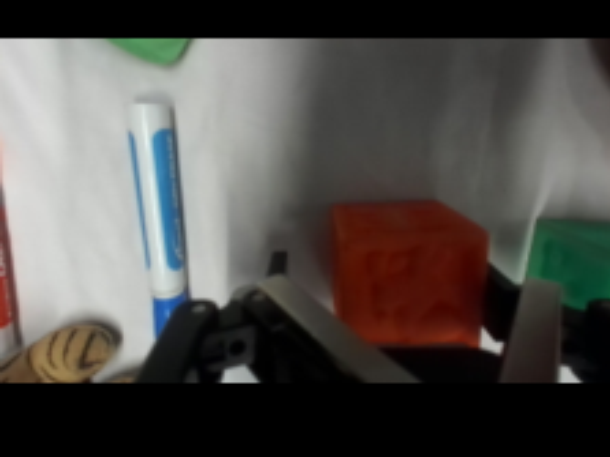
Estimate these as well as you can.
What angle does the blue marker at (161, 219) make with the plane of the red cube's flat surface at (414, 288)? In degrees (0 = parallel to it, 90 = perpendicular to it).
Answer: 2°
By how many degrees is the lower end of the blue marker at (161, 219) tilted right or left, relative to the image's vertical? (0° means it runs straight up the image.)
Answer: 6° right
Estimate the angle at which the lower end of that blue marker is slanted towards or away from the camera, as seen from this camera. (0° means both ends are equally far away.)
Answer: 16° away from the camera
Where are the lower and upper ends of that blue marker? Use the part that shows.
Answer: (173, 331) and (149, 104)
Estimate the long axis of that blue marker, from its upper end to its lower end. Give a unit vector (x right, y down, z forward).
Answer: (-0.01, 0.96, 0.29)
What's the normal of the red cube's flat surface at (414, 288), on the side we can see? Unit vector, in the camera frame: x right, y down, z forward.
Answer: (0.00, 0.25, -0.97)
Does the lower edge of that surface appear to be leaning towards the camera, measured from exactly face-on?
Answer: no
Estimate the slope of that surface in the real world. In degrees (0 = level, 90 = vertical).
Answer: 2°
